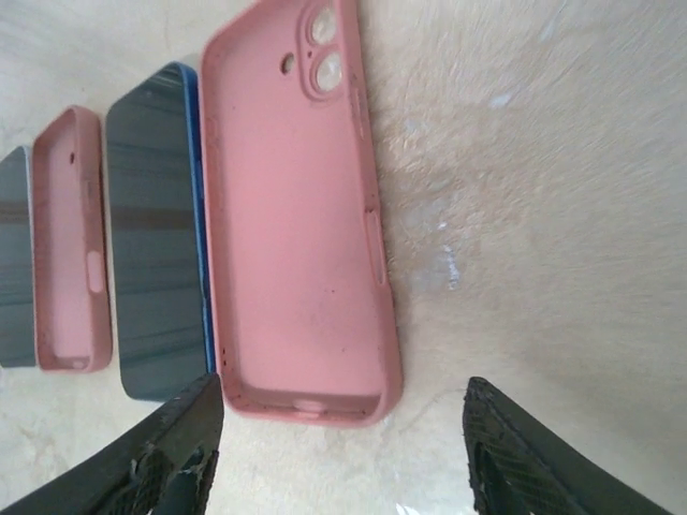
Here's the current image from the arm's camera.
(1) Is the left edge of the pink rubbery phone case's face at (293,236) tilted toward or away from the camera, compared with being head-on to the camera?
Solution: Away.
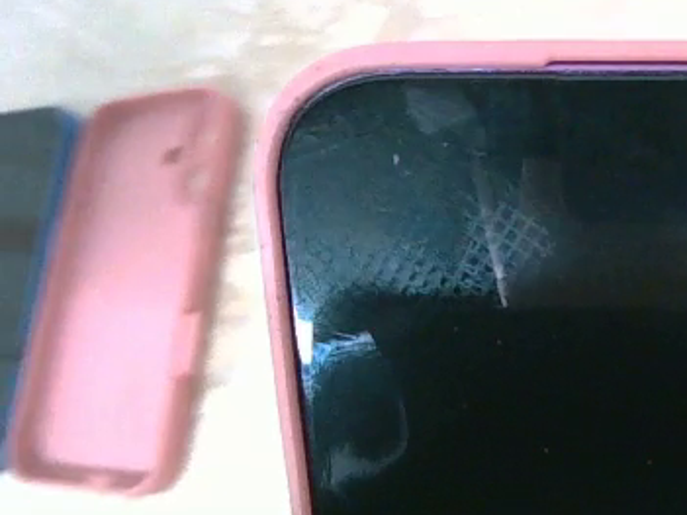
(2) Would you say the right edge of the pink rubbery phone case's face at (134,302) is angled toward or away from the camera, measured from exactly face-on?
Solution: Toward.
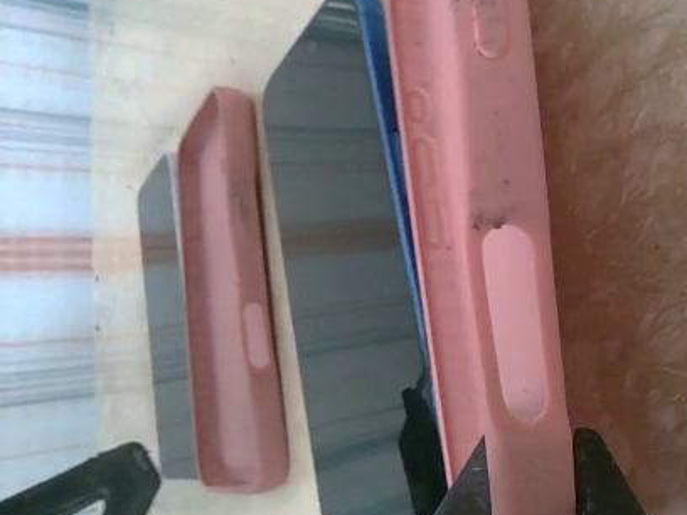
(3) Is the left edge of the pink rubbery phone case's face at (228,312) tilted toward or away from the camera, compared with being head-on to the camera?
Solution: Away.
